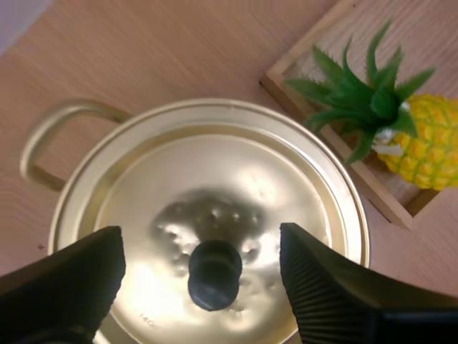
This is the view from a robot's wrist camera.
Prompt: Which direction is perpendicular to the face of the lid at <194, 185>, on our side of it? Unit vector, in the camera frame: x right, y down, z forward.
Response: (0.04, 0.08, -1.00)

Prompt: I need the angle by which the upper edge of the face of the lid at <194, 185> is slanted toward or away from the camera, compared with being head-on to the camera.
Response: Toward the camera by 8 deg

